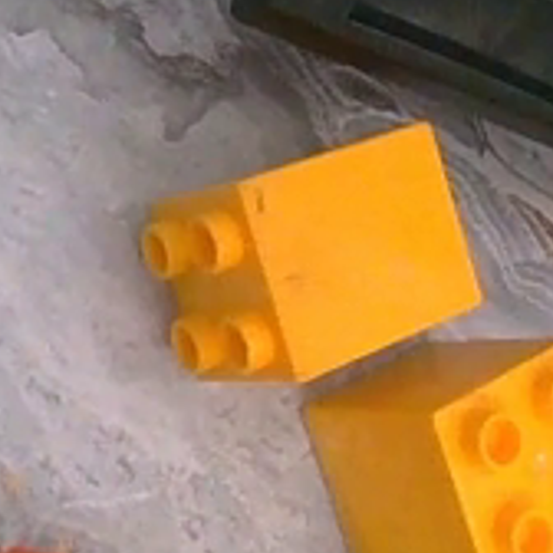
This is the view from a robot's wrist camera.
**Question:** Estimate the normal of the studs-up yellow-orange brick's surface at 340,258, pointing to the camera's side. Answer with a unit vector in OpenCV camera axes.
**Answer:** x=0.52, y=-0.06, z=-0.85

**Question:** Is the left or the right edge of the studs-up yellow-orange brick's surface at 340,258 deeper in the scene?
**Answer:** the right edge

